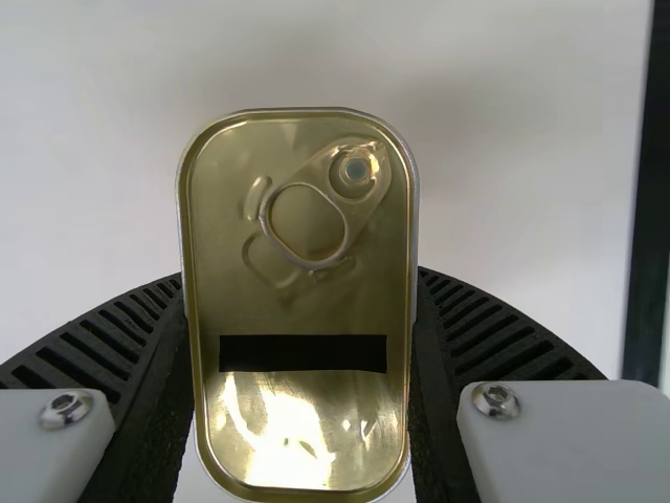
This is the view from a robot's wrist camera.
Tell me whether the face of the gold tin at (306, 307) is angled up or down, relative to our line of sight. Down
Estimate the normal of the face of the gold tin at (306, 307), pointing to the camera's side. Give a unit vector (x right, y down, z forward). (-0.04, 0.10, -0.99)
